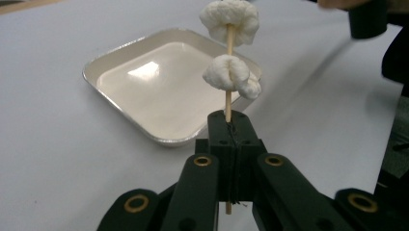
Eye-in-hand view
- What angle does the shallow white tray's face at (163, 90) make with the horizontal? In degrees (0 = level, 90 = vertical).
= 0 degrees
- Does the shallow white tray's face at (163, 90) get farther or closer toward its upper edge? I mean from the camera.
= Farther
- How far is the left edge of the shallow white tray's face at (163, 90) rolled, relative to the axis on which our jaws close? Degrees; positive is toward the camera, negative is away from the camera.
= 4
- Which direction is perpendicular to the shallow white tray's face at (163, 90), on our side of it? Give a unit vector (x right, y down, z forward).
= (0.07, -0.66, -0.75)
